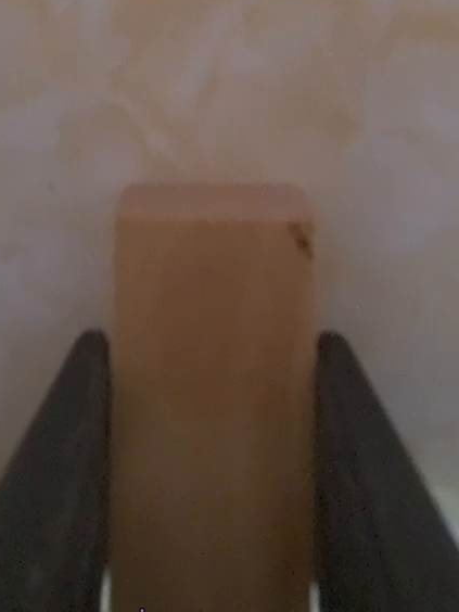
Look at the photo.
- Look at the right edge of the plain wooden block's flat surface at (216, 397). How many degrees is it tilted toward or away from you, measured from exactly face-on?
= 0°
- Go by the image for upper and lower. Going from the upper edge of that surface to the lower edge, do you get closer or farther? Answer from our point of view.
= Farther
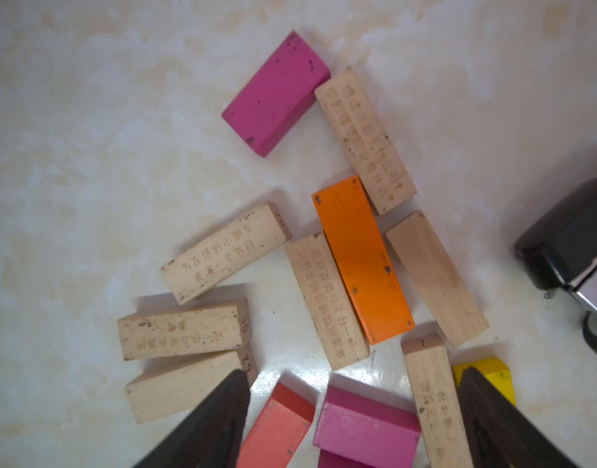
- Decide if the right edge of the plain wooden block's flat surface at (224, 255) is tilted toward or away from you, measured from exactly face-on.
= Toward
